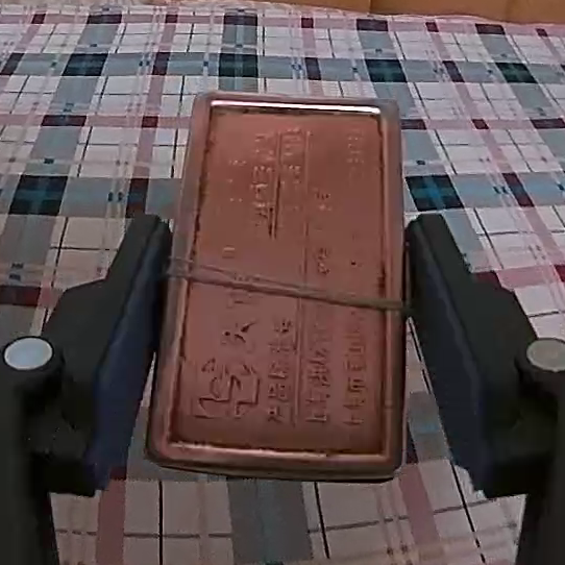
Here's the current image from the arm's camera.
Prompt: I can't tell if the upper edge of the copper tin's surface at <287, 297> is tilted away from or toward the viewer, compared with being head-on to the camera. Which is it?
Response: away

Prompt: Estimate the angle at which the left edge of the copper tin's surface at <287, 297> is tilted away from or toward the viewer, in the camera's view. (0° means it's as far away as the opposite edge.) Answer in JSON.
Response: {"direction": "toward", "degrees": 3}

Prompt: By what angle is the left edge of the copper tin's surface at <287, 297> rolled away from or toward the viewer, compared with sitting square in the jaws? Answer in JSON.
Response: {"direction": "toward", "degrees": 2}

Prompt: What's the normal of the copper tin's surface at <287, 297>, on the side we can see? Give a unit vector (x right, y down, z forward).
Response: [0.04, -0.35, -0.94]

